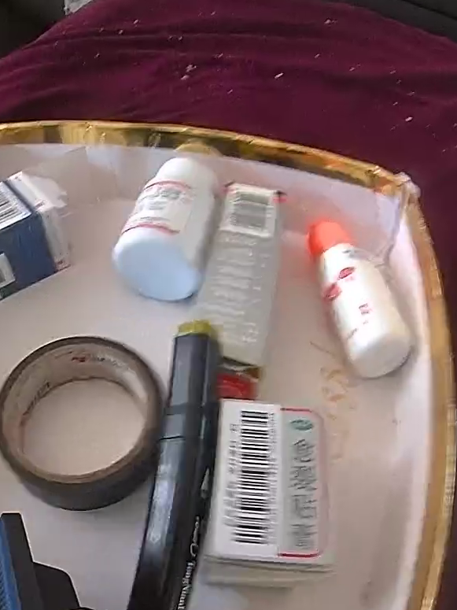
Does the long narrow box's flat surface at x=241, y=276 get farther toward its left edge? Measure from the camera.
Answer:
no
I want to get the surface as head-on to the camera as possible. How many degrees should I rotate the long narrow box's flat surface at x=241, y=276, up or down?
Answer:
turn it down by 43 degrees
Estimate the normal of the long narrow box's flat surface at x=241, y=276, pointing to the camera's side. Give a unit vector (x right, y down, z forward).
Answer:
[0.13, -0.63, -0.77]
